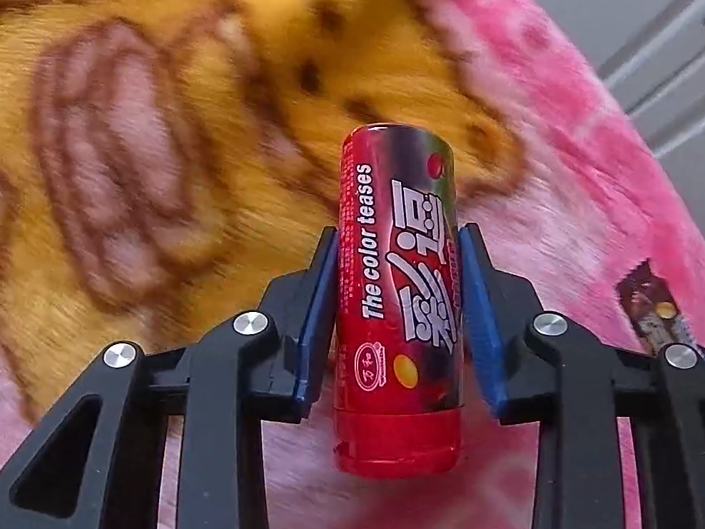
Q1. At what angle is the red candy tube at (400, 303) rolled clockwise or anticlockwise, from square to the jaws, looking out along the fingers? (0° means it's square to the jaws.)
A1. 1 deg anticlockwise

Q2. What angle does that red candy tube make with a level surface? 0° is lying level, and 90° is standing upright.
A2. 2 deg

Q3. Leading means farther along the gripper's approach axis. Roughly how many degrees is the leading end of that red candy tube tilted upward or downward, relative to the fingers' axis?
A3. 46 deg up

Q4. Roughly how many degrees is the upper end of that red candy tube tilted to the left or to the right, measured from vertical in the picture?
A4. 1 deg left

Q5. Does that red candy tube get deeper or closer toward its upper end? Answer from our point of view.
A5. deeper

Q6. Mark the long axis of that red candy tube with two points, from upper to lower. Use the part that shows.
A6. (396, 125) and (403, 478)

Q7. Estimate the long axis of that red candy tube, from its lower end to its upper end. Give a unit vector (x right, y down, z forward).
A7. [0.02, -0.98, 0.22]

